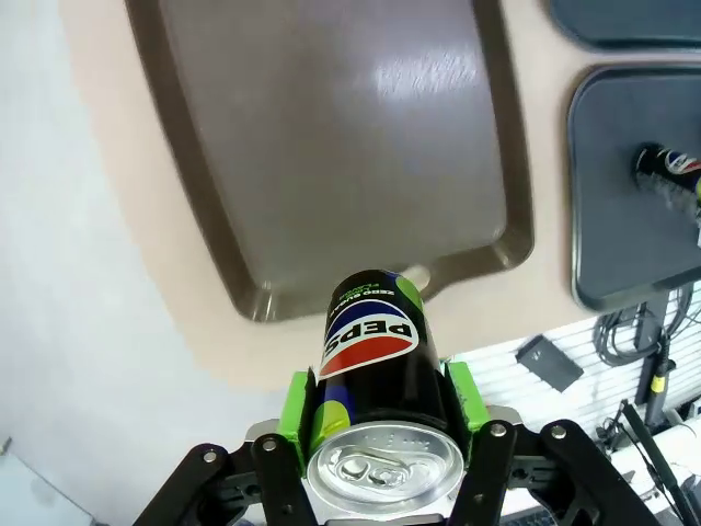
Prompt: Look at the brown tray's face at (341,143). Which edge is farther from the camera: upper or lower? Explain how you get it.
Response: Normal (right, down, forward): [-0.01, 0.47, -0.88]
Result: Lower

